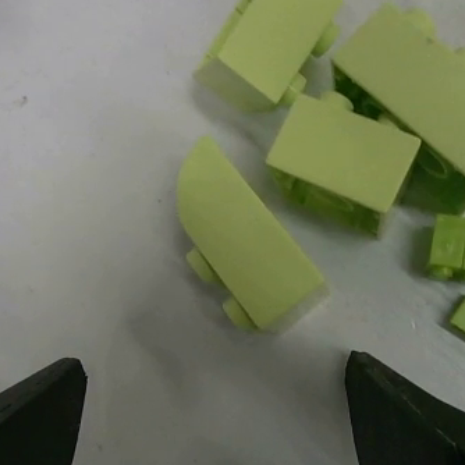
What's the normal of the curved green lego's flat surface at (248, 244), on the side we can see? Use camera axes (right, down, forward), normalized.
x=-0.24, y=-0.20, z=-0.95
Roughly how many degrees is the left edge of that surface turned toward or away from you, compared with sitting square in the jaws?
Away from me by 13°
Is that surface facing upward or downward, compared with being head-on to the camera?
Upward
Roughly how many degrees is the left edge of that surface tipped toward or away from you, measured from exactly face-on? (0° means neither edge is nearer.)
Away from me by 12°
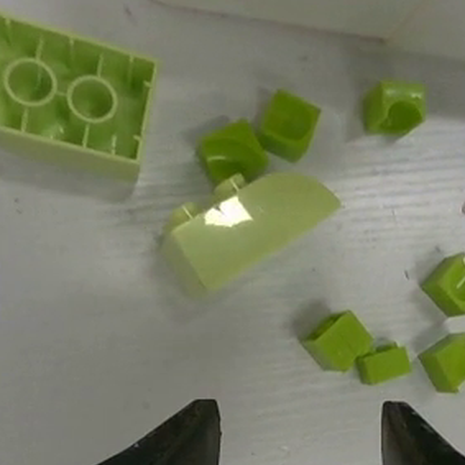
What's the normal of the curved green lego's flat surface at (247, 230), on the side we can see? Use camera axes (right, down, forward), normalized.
x=0.19, y=-0.18, z=-0.97
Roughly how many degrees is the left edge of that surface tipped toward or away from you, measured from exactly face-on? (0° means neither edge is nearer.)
Toward me by 12°
